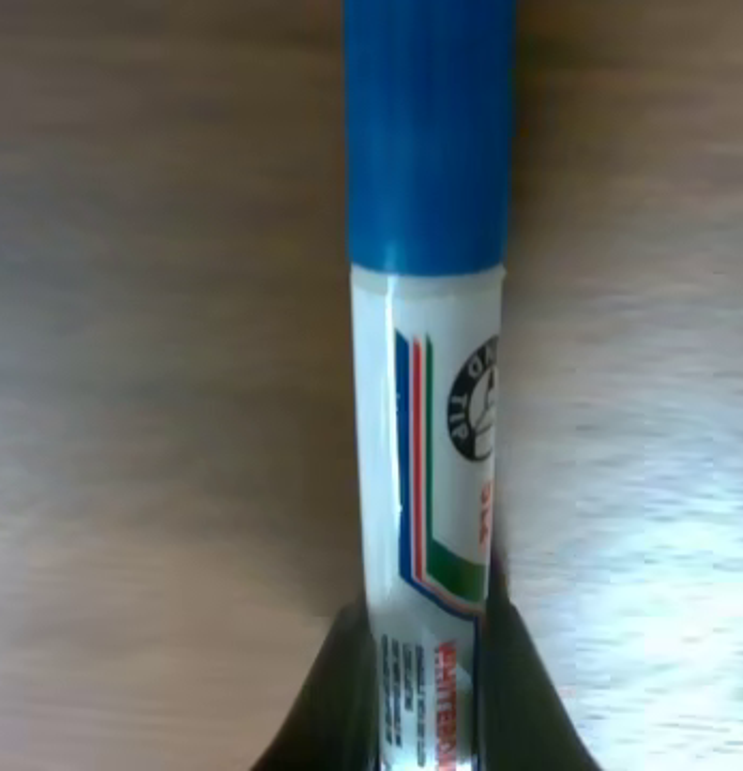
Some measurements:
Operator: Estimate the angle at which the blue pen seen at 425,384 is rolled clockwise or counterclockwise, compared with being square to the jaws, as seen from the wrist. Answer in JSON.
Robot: {"direction": "none", "degrees": 0}
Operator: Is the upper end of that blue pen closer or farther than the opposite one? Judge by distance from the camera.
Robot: Closer.
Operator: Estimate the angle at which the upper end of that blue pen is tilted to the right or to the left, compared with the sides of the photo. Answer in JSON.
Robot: {"direction": "right", "degrees": 1}
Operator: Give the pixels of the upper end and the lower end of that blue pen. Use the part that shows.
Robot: 429,0 and 421,770
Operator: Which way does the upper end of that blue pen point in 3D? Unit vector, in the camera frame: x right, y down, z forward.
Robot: (-0.01, -0.96, -0.29)
